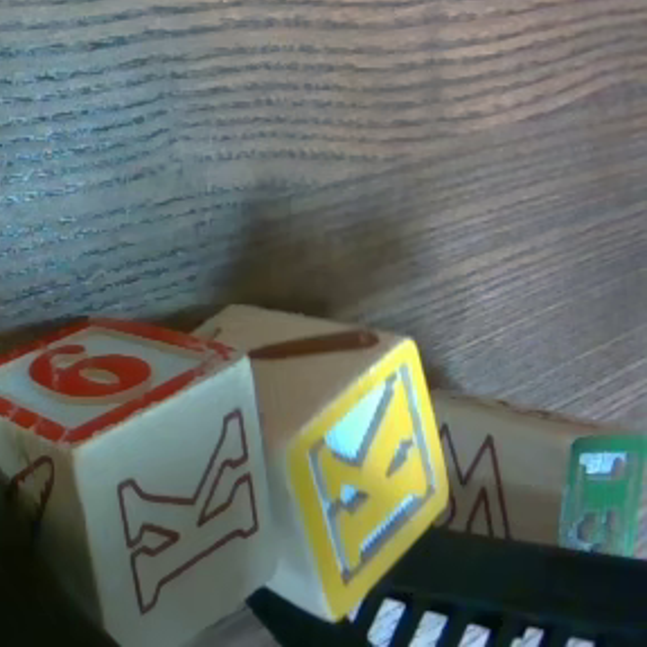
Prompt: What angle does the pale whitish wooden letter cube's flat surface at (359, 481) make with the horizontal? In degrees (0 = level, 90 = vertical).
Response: 1 deg

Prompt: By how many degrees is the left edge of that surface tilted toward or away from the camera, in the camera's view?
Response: 59 deg toward the camera

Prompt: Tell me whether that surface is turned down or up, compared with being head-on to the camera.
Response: down

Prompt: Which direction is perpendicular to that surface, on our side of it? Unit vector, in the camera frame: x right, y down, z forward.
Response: x=0.82, y=0.13, z=-0.56

